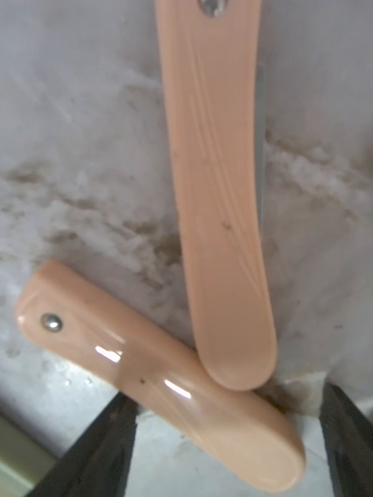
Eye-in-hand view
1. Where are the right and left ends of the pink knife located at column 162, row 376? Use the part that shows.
column 304, row 468 and column 23, row 285
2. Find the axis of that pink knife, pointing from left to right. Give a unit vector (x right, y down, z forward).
(0.83, 0.56, -0.01)
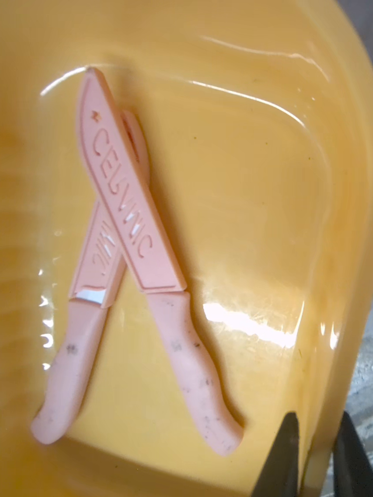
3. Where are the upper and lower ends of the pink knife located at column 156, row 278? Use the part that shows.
column 74, row 69 and column 226, row 455
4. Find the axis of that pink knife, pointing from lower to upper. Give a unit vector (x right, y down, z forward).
(-0.33, -0.94, -0.06)
